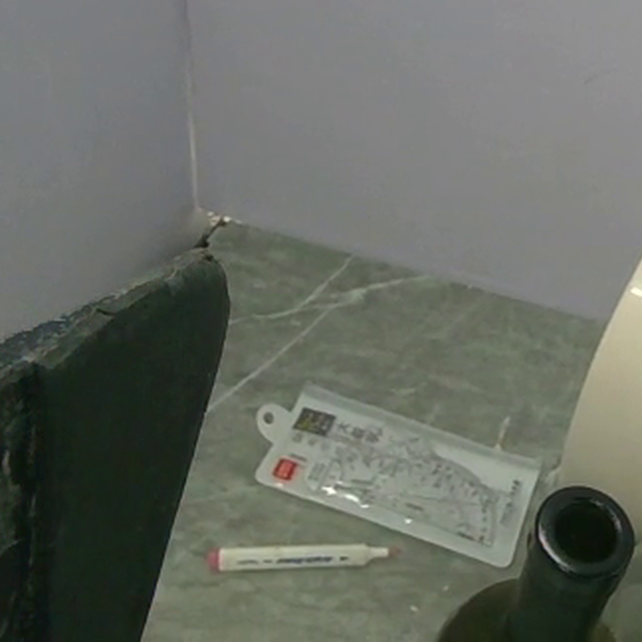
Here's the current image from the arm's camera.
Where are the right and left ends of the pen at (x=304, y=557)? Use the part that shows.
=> (x=397, y=554) and (x=207, y=560)
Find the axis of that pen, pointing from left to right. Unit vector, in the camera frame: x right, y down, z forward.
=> [1.00, 0.02, -0.04]
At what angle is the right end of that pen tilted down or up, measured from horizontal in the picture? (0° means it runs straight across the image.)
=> up by 2°
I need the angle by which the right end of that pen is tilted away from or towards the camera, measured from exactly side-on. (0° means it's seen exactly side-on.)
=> towards by 3°
